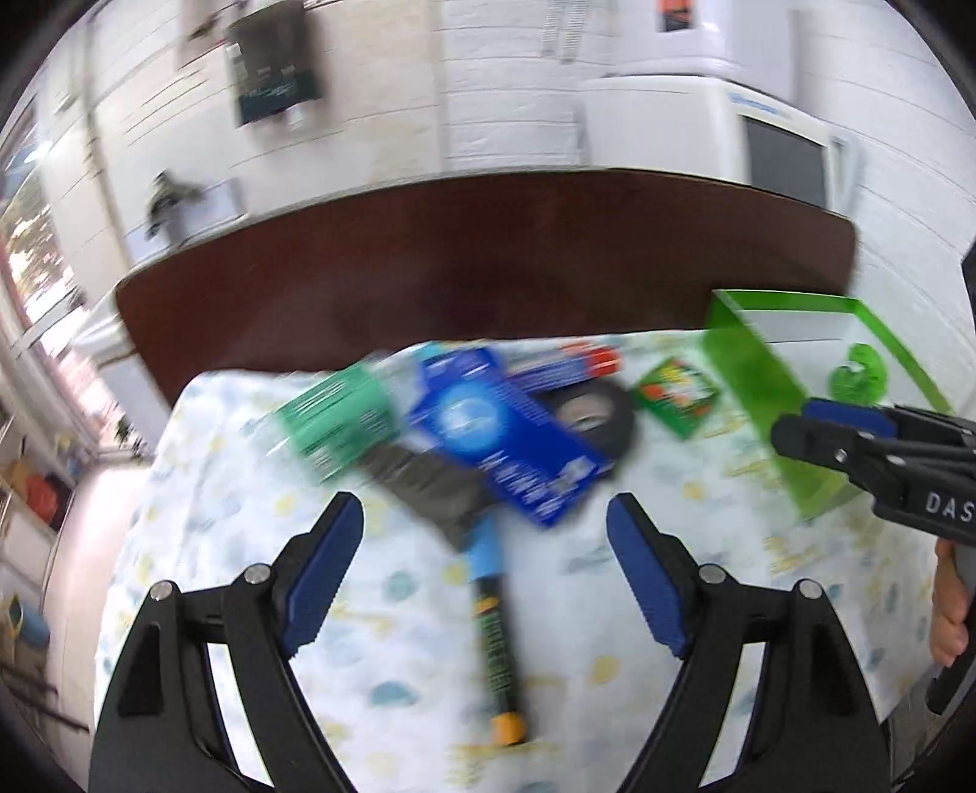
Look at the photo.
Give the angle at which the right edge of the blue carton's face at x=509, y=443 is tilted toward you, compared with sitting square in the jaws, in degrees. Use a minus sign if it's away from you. 5
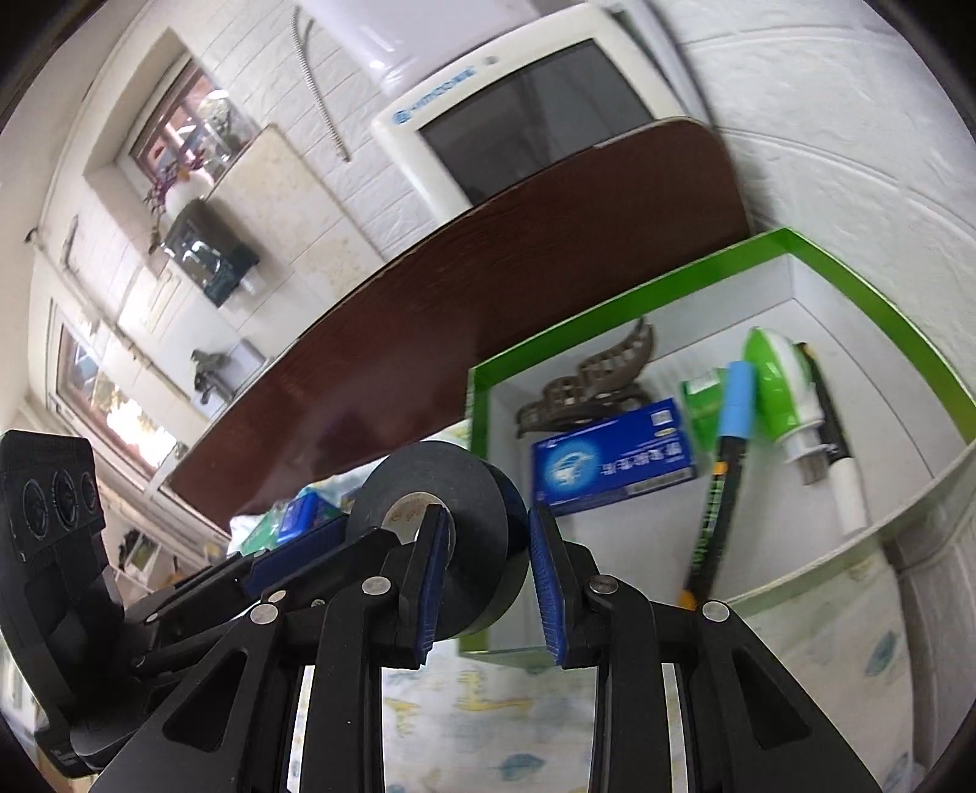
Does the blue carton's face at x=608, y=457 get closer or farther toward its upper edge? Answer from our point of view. farther
